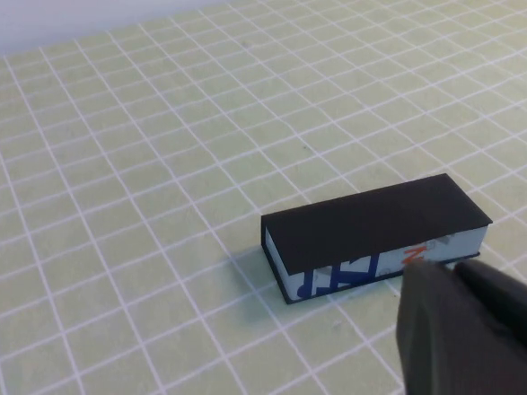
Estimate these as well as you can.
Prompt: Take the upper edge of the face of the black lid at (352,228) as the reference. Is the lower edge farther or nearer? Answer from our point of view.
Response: Nearer.

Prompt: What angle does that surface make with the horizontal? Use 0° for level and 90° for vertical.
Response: 4°.

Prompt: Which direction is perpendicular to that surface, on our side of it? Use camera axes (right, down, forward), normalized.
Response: x=-0.05, y=-0.70, z=-0.72

